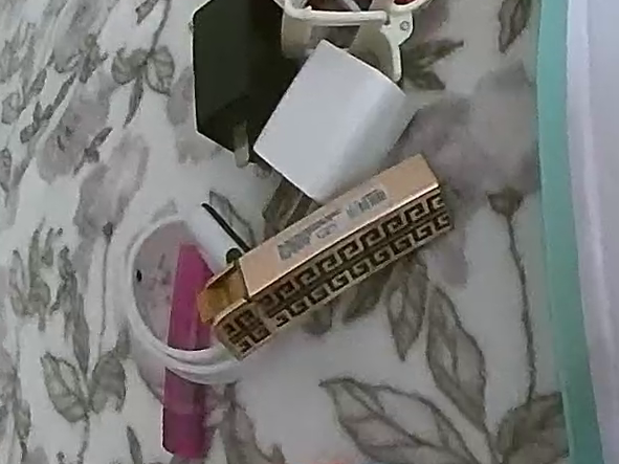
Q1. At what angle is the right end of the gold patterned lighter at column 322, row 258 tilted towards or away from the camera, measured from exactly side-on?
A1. 5 degrees towards

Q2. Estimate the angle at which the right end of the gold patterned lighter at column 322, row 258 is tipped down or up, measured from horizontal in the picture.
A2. 33 degrees up

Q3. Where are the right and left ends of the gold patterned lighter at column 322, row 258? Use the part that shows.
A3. column 440, row 186 and column 211, row 335

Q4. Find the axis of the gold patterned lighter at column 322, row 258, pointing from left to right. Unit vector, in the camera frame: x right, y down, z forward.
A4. (0.87, -0.49, -0.08)

